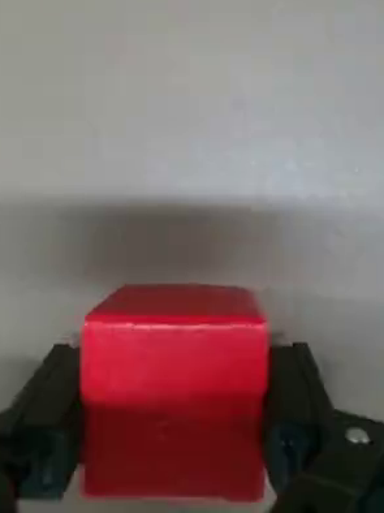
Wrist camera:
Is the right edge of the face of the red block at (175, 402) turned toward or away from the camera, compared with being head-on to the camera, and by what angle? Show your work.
Normal (right, down, forward): (-0.04, 0.12, -0.99)
Result: 4 degrees toward
